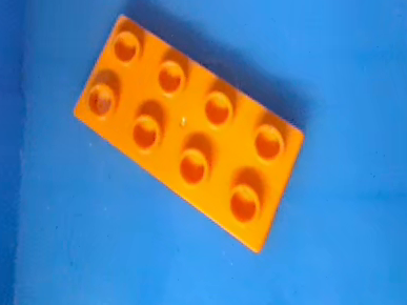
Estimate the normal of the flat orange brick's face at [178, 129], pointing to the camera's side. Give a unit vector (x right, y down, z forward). x=-0.13, y=0.02, z=-0.99
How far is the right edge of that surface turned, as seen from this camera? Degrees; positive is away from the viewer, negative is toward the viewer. -9
